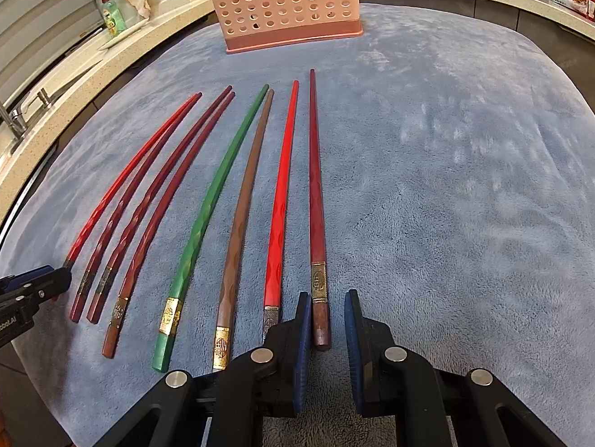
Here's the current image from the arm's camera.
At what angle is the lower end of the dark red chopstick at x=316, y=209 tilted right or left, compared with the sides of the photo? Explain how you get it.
Ends: lower x=322, y=350; upper x=312, y=68
Result: Right by 2 degrees

